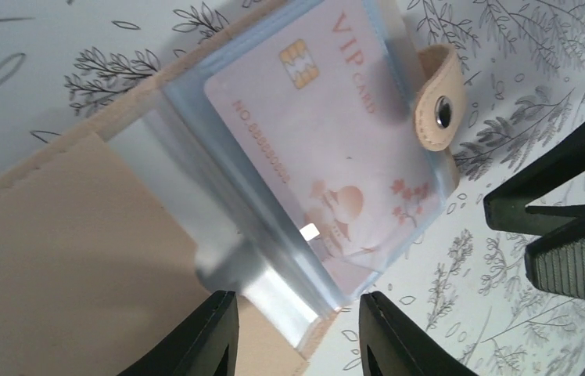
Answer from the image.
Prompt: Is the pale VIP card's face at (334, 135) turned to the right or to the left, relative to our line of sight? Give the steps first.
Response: Normal (right, down, forward): (0.46, 0.20, -0.86)
Result: To the right.

